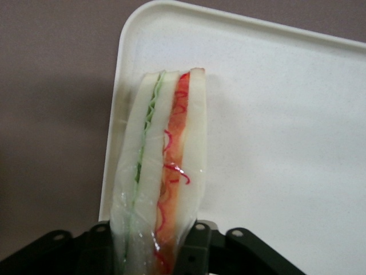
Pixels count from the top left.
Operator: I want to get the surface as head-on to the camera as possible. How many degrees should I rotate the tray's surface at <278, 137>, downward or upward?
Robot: Turn it 14 degrees upward.
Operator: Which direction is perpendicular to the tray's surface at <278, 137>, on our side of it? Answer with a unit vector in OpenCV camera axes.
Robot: (-0.03, 0.23, -0.97)
